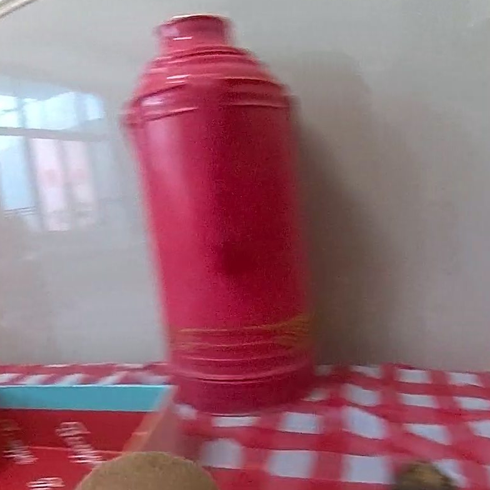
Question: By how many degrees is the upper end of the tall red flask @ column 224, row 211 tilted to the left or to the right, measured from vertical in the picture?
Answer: 9 deg to the left

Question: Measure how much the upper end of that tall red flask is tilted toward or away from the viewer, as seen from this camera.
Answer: 4 deg toward the viewer

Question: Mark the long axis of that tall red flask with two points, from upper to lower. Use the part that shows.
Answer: column 186, row 16 and column 247, row 412

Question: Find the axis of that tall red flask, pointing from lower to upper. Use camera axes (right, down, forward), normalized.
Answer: (-0.11, -0.99, -0.13)

